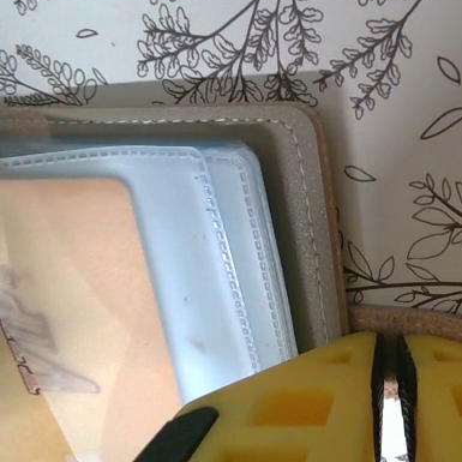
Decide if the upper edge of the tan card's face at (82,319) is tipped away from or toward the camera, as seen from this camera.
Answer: toward
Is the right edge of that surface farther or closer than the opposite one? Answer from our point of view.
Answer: closer
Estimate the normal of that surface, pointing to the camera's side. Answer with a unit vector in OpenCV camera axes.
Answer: (-0.49, 0.46, -0.74)
